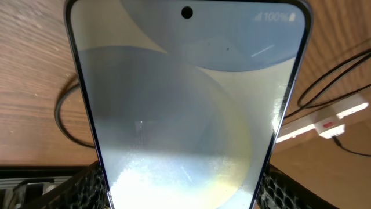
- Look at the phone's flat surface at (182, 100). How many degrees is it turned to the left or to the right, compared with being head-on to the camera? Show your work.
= Normal (right, down, forward): (-0.05, 0.43, -0.90)
Result: Left by 4 degrees
